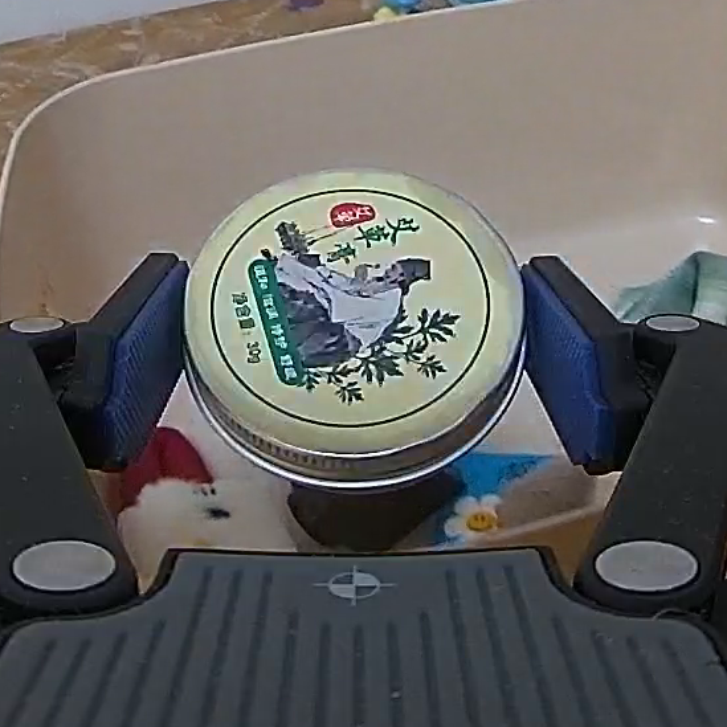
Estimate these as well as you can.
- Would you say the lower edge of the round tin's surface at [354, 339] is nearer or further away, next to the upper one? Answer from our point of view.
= nearer
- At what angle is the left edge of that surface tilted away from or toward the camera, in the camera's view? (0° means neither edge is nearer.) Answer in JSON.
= {"direction": "away", "degrees": 4}
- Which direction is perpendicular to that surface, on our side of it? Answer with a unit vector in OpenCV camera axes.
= [-0.05, -0.41, -0.91]
